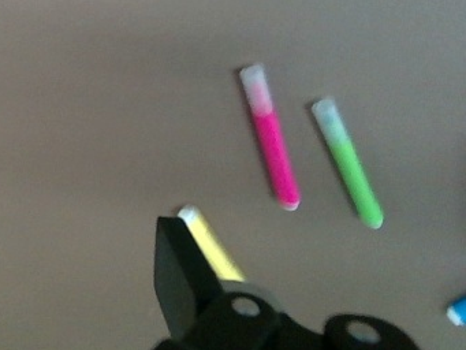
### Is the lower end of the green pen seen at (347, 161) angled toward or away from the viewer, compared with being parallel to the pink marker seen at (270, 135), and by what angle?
Away by 3°

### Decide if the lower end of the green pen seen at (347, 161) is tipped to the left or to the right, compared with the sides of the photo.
Right

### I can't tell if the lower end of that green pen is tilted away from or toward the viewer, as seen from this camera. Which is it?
Away

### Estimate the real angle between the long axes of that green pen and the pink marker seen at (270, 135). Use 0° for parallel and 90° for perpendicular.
9°

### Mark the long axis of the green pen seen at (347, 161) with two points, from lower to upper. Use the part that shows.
(378, 228) and (320, 100)

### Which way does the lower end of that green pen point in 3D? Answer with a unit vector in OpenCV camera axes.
x=0.34, y=0.67, z=0.65

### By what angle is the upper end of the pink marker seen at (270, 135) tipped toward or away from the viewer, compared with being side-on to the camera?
Toward by 38°

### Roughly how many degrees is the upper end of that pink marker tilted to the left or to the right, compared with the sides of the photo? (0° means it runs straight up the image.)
Left by 16°

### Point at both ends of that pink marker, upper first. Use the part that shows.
(250, 65) and (291, 210)

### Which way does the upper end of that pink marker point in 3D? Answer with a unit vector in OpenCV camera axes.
x=-0.21, y=-0.74, z=-0.64

